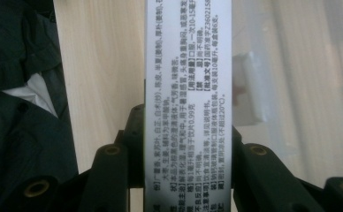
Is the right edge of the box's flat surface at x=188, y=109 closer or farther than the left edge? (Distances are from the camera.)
Farther
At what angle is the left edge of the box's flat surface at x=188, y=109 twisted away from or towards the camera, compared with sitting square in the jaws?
Towards by 4 degrees
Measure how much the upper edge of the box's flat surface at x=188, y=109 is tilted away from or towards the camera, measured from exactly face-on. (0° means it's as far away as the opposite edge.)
Towards by 1 degree
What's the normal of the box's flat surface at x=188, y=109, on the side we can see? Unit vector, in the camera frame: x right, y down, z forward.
x=0.17, y=0.01, z=-0.99
